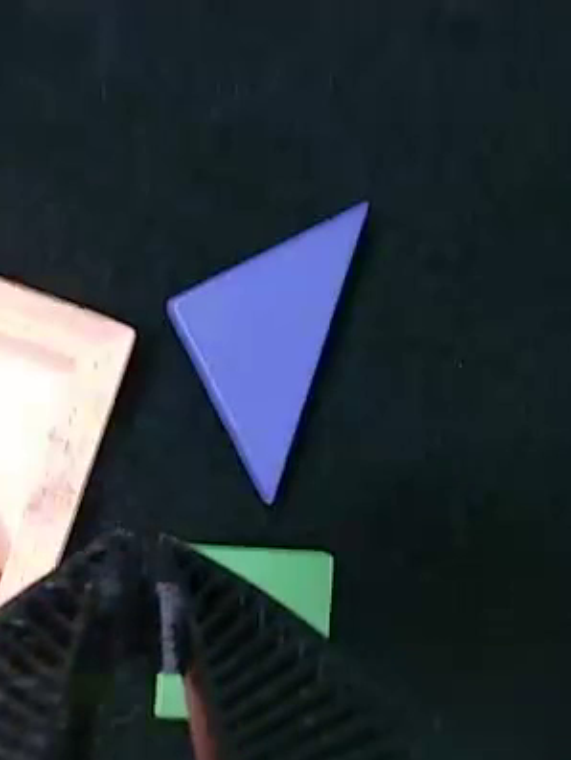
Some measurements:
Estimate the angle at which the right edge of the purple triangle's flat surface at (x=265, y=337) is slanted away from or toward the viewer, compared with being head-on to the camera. Away by 11°.
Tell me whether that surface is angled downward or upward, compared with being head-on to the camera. Up.
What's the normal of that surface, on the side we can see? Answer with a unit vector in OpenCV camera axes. [0.22, -0.11, -0.97]
